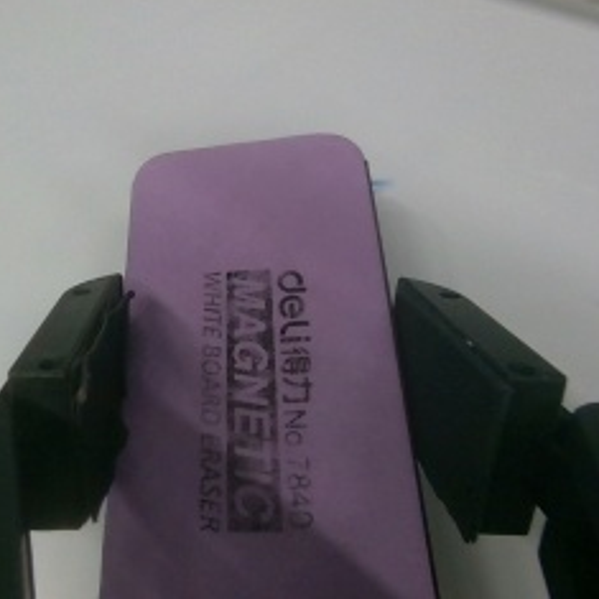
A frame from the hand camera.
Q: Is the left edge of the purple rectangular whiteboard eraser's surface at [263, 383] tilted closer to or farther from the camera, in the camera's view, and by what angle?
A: Farther by 4°.
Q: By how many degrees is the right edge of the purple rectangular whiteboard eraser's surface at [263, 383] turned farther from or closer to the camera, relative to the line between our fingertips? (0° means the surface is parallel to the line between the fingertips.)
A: Closer by 10°.
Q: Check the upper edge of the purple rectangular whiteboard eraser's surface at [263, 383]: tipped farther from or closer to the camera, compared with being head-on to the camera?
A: Farther.
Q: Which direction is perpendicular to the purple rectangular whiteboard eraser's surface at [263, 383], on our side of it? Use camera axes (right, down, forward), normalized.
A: [-0.01, -0.39, -0.92]
